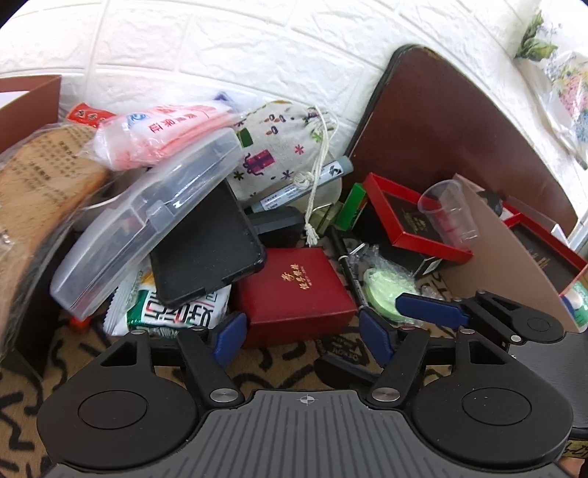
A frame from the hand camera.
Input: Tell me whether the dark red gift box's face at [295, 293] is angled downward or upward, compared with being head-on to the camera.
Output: up
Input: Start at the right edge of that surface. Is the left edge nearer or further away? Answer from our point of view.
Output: nearer
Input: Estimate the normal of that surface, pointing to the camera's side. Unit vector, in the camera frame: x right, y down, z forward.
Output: [0.31, -0.74, -0.60]
